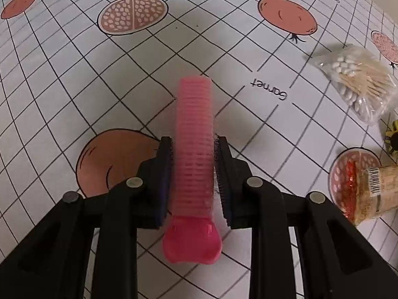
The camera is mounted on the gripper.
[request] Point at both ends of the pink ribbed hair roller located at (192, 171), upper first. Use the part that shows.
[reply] (194, 75) and (189, 264)
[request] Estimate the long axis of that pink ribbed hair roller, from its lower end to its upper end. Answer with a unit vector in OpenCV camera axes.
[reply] x=0.01, y=-0.94, z=0.33
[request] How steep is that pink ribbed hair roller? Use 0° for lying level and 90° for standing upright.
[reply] 7°
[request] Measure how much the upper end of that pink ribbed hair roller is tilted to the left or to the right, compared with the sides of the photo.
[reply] 2° to the right
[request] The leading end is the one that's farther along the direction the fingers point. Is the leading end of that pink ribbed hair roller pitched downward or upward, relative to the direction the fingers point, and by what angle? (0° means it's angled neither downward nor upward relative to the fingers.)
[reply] 39° upward
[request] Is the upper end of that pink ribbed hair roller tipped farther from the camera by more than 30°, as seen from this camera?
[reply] no
